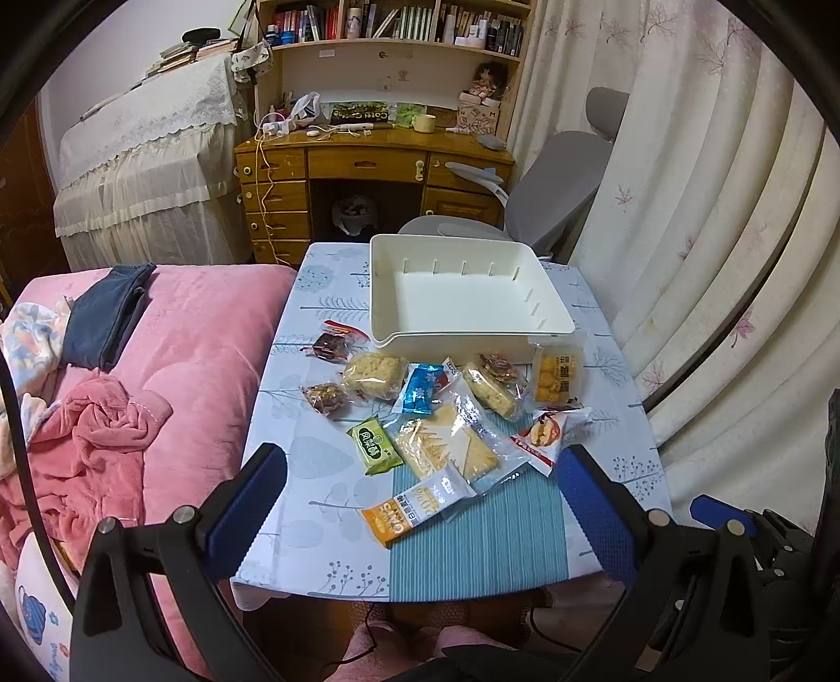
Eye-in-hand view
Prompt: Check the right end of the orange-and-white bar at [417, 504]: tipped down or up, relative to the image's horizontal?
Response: Up

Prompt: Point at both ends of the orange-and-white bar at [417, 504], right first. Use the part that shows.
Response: [463, 474] and [371, 532]

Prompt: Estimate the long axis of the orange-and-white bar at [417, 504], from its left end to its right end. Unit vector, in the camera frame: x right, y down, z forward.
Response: [0.84, -0.49, 0.24]

